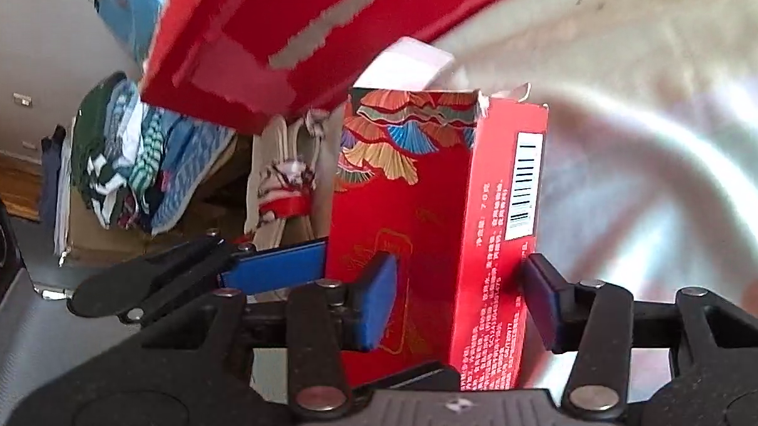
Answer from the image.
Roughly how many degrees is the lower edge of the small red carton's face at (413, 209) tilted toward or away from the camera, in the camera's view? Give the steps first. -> Normal (right, down, forward): [-0.79, 0.00, -0.61]
Result: 0°
